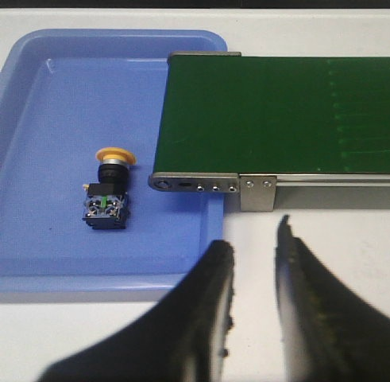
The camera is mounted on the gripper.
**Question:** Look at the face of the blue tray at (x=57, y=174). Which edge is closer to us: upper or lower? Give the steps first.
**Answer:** Normal (right, down, forward): [-0.12, -0.48, -0.87]
Result: The lower edge.

